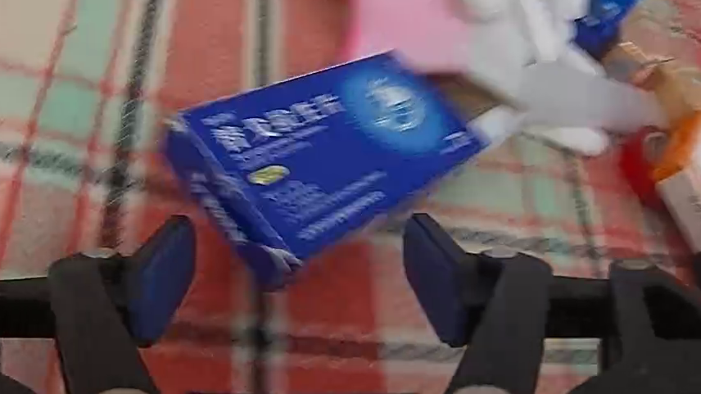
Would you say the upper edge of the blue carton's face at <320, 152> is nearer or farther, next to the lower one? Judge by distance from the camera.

Farther

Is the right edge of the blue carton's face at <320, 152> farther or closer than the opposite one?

Farther

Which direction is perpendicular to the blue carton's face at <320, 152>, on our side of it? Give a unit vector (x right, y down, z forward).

(0.41, -0.51, -0.75)

